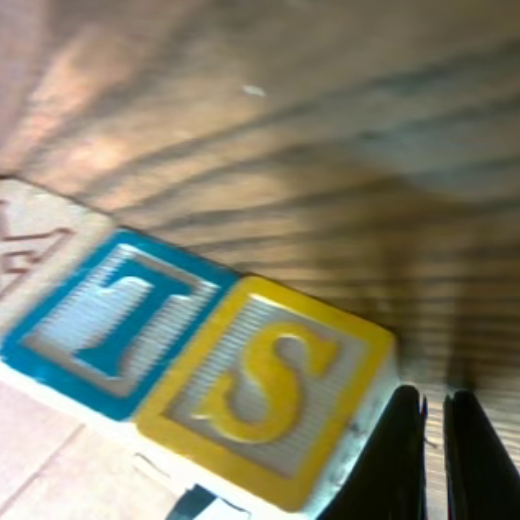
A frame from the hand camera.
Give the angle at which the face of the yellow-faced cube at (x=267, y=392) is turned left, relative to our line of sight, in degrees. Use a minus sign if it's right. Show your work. Normal (right, down, forward): (-0.27, -0.51, -0.82)
Result: 17
